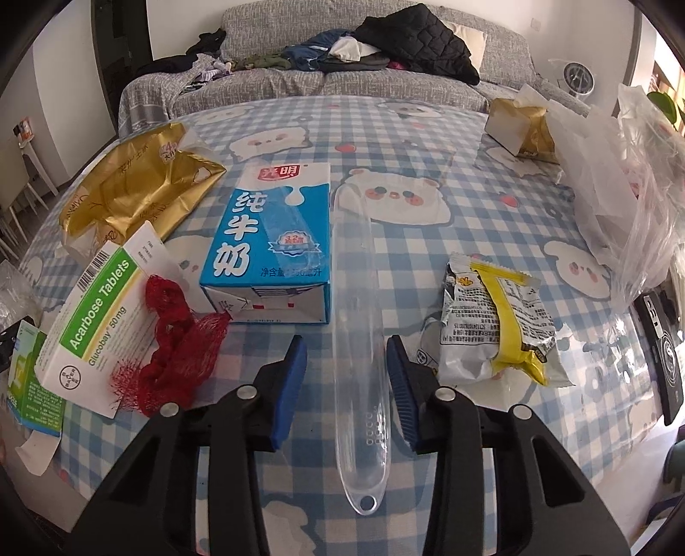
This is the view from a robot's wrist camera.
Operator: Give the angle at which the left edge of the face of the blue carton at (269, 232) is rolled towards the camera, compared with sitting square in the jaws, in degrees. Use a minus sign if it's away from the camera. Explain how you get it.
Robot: Normal (right, down, forward): (0.03, -0.60, -0.80)
Line between the fingertips: (1.00, 0.00, -0.02)
Result: 3
